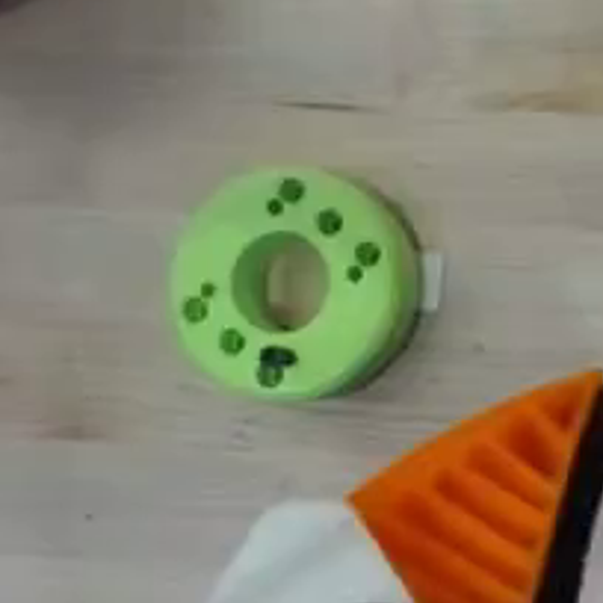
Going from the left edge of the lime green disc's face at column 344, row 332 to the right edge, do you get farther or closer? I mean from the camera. Closer
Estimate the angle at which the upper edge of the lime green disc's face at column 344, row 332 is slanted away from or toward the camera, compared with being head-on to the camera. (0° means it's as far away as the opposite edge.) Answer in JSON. {"direction": "away", "degrees": 5}
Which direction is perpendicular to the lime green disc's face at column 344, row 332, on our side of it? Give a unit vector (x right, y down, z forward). [-0.49, -0.10, -0.86]
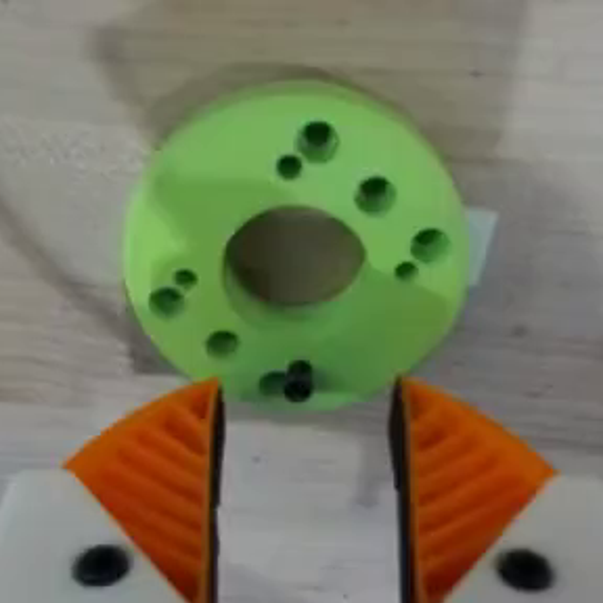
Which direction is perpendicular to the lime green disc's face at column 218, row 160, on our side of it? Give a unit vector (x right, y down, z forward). [-0.01, 0.46, -0.89]
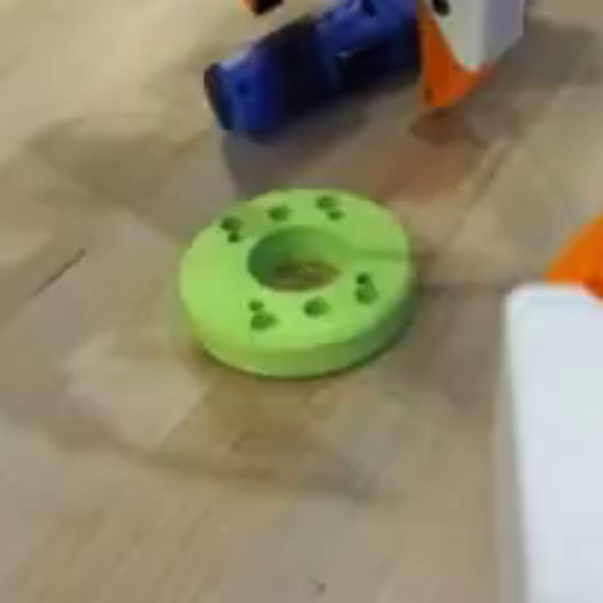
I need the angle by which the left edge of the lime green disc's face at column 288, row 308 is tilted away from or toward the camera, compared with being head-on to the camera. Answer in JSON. {"direction": "away", "degrees": 9}
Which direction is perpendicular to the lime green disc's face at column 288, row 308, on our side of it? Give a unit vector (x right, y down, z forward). [-0.10, -0.71, -0.69]
